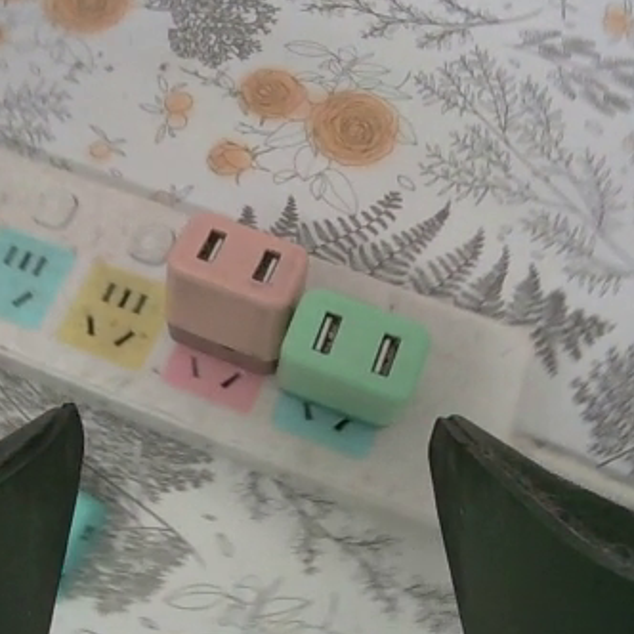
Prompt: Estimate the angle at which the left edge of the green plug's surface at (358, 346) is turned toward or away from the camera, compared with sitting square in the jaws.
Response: 2 deg toward the camera

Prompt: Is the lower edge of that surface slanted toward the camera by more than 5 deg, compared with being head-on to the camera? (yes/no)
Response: yes

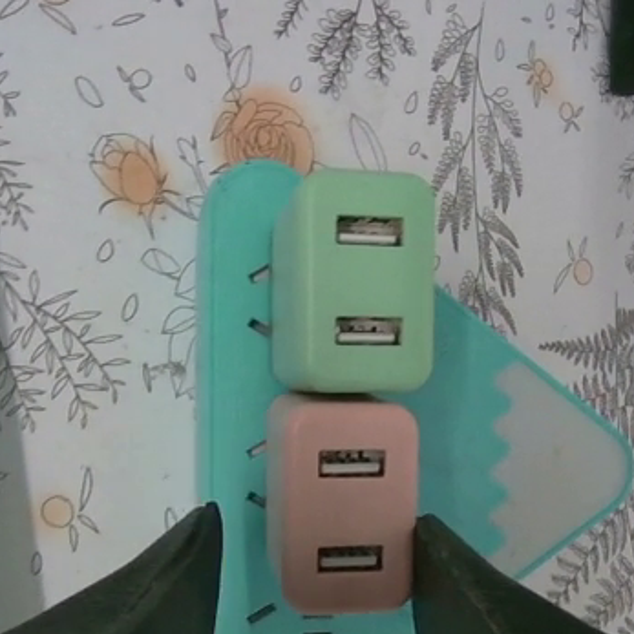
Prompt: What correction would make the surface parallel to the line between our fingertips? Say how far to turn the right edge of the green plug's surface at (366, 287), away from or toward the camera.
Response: turn it 13 deg toward the camera

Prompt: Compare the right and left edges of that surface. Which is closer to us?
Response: the left edge

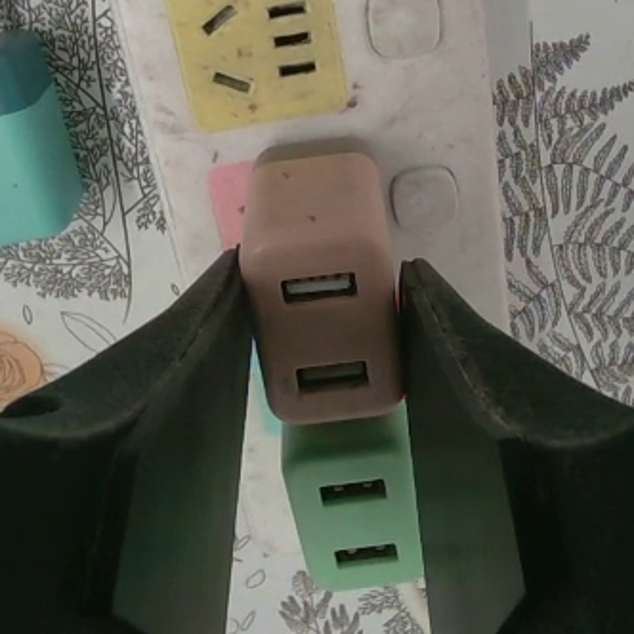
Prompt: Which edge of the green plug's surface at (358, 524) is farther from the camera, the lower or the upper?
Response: the lower edge

